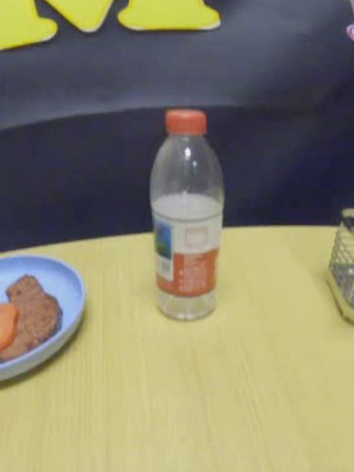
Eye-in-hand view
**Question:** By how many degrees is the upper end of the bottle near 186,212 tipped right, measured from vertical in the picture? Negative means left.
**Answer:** 1

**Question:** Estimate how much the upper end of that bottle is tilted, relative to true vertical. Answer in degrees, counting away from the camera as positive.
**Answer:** 6

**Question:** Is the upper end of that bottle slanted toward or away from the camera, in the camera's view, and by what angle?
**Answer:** toward the camera by 19°

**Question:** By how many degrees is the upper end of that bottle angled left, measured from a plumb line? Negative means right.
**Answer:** -3

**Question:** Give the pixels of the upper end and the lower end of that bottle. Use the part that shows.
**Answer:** 186,109 and 182,319

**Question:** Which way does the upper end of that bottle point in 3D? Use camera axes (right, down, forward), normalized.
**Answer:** x=0.02, y=-0.93, z=-0.36

